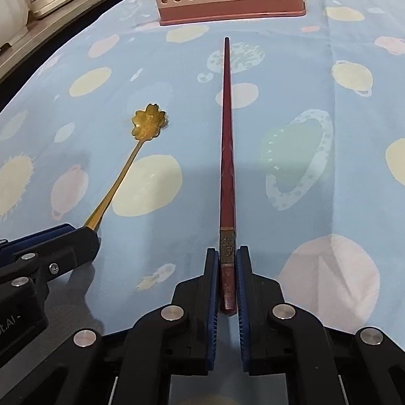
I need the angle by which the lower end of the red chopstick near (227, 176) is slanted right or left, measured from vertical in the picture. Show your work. Ends: lower (228, 315); upper (226, 37)
Result: 0°
